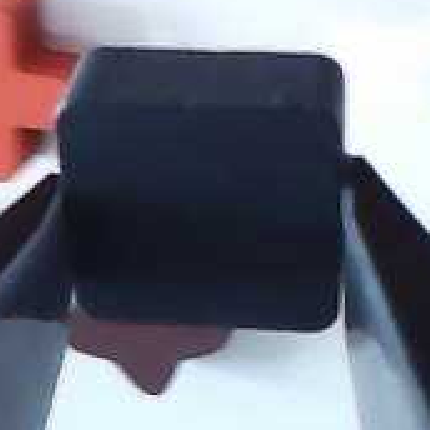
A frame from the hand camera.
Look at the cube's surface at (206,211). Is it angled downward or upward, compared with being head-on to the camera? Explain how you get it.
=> Normal (right, down, forward): (-0.16, 0.57, -0.81)
Result: down
